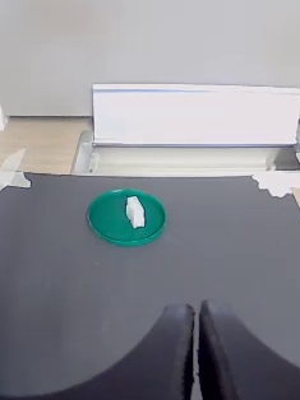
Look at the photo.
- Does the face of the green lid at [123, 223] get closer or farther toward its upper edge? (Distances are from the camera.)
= farther
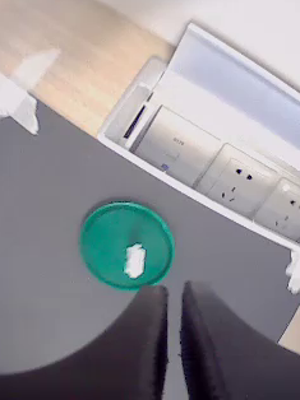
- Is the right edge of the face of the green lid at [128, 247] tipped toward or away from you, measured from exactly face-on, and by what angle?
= away by 7°
